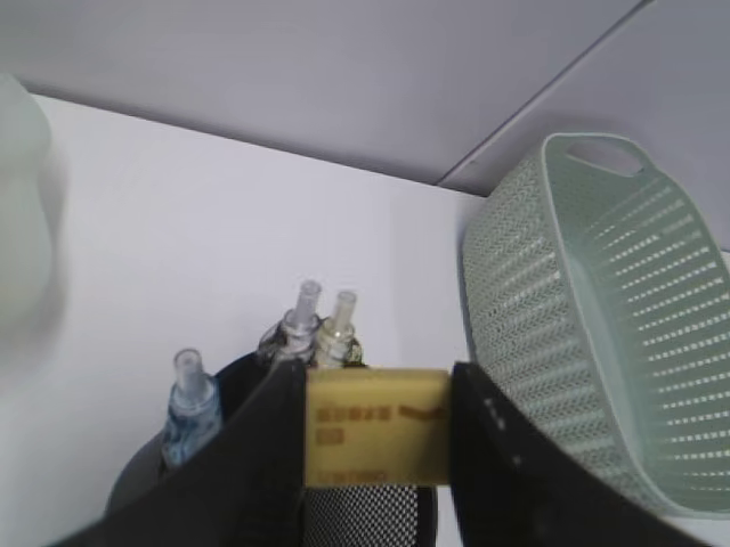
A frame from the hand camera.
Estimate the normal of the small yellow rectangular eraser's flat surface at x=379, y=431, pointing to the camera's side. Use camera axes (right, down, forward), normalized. [0.03, -0.01, -1.00]
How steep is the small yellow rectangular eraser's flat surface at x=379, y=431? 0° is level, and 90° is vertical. 40°
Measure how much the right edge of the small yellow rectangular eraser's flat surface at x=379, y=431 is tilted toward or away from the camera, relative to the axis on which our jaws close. 2° away
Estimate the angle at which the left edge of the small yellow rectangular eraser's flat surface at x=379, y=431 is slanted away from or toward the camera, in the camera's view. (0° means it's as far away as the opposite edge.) 3° toward
